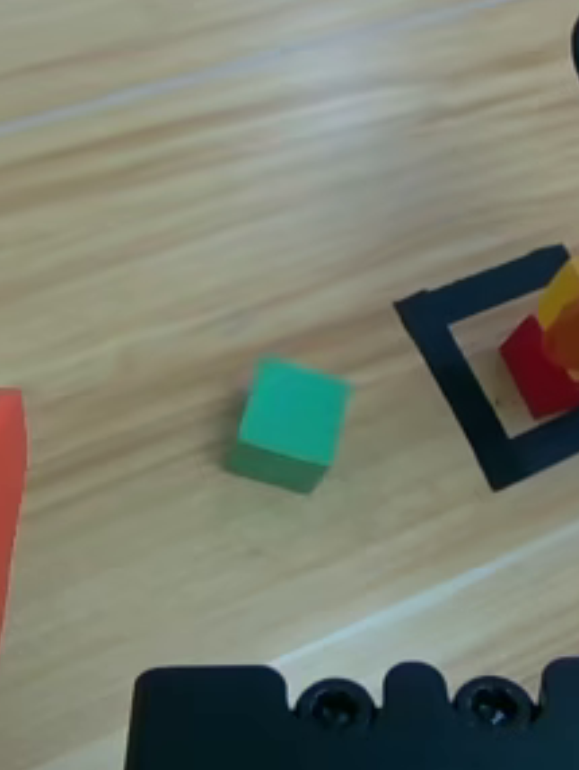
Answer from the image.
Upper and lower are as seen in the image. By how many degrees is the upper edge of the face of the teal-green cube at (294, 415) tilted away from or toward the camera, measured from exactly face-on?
21° away

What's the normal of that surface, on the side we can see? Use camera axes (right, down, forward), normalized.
(0.17, -0.38, -0.91)

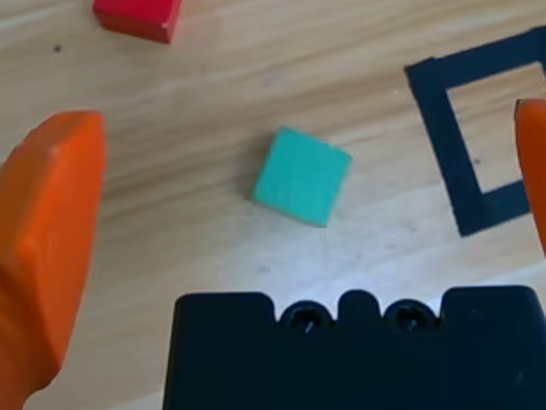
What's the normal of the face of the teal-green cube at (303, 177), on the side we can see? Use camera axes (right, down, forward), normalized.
(0.09, -0.03, -1.00)

